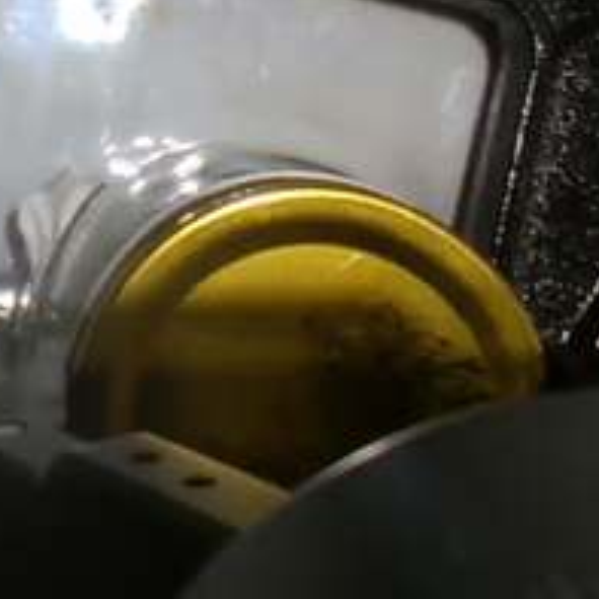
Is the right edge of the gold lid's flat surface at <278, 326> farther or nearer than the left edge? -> Farther
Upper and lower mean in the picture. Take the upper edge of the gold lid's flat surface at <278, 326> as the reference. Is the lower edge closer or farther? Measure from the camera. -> Farther
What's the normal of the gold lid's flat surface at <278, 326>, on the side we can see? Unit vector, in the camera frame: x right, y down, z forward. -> x=0.17, y=0.24, z=-0.95
